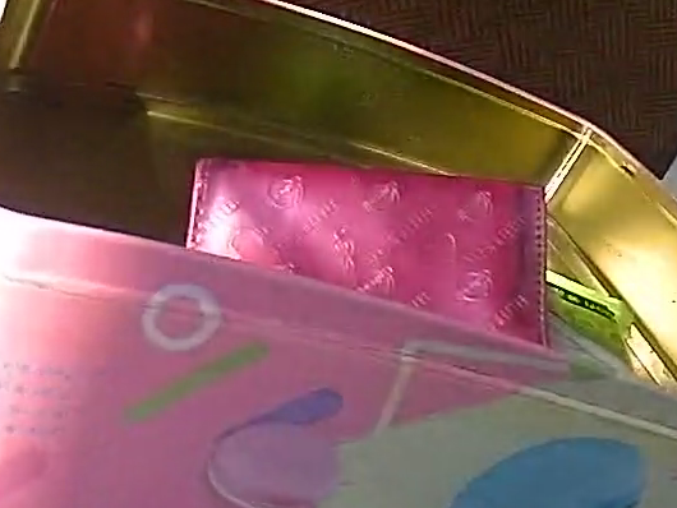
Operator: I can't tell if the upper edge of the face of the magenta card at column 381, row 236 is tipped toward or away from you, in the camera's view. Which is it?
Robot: Away from me.
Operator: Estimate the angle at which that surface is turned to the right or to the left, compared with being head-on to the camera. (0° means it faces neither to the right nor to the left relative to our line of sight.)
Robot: To the right by 9 degrees.
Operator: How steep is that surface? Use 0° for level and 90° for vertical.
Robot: 42 degrees.
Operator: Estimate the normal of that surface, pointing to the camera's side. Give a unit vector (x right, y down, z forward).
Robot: [0.10, -0.47, -0.88]
